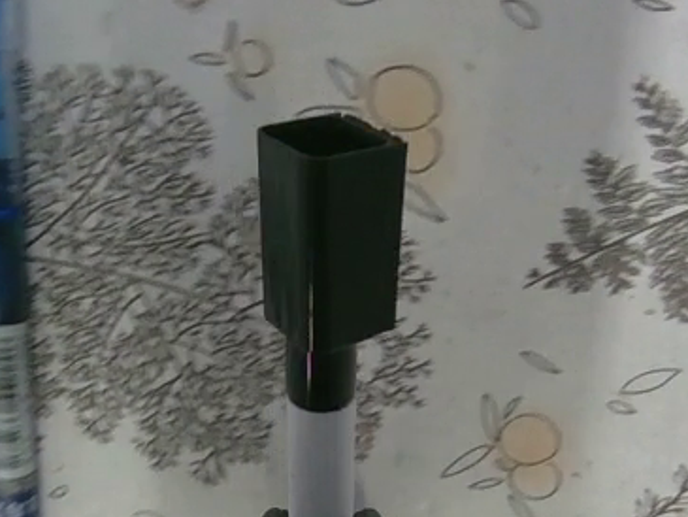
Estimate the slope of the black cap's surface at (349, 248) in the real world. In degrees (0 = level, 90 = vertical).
40 degrees
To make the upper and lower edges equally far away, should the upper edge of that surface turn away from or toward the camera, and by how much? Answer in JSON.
{"turn": "away", "degrees": 24}
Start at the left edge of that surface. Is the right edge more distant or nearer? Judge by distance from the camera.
more distant
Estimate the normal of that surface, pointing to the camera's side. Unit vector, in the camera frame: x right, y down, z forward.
(0.48, 0.36, -0.80)
